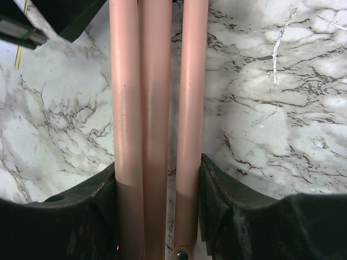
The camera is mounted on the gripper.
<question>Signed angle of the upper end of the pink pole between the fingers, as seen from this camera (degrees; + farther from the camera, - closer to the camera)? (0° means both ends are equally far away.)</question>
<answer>-6</answer>
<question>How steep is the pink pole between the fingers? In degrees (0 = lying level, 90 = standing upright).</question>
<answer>3°</answer>
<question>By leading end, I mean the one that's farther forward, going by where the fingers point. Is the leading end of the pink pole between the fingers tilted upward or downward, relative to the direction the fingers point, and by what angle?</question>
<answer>45° upward</answer>
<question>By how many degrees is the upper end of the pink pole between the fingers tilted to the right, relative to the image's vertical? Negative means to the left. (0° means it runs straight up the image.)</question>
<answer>3</answer>
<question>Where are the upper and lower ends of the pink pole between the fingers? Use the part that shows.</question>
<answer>x=196, y=0 and x=183, y=259</answer>
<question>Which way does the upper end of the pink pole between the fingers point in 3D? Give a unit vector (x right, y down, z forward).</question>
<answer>x=0.04, y=-1.00, z=-0.08</answer>
